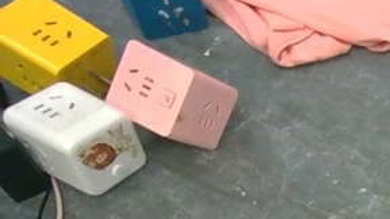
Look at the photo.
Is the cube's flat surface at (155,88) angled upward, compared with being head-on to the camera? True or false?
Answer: true
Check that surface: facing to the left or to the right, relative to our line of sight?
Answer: left
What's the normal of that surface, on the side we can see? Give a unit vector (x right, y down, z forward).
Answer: x=-0.55, y=-0.23, z=-0.81
